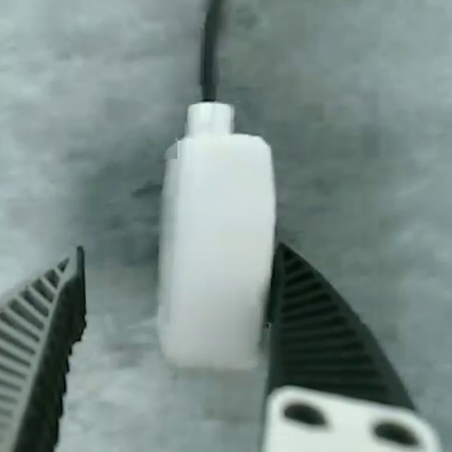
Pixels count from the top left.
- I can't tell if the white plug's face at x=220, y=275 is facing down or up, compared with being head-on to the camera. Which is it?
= Down
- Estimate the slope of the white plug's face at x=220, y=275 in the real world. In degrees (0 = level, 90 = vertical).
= 3 degrees
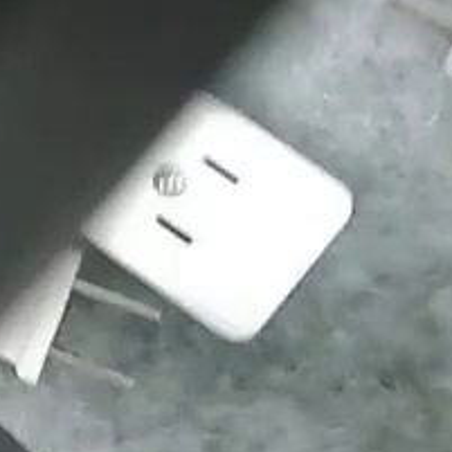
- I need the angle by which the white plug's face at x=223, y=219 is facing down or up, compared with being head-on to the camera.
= 7 degrees up
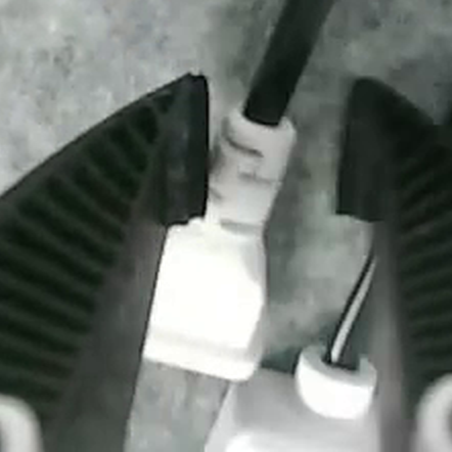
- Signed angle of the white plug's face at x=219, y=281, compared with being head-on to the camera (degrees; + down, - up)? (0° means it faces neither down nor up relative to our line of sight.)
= 35
